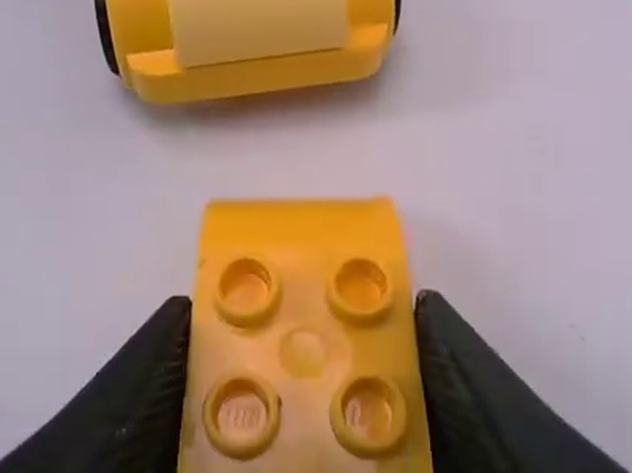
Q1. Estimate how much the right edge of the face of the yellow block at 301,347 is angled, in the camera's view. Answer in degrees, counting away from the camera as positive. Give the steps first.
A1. Normal (right, down, forward): [0.03, -0.45, -0.89]
Result: 1

